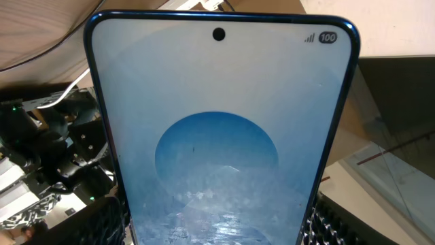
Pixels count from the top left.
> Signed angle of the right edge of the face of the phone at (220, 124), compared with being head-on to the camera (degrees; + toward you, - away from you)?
2
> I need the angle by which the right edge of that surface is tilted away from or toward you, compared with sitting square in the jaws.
toward by 2 degrees
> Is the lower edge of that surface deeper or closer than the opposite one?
deeper
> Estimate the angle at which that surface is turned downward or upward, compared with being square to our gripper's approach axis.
up by 1 degree
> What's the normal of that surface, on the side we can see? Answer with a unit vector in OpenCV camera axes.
x=-0.04, y=0.43, z=-0.90
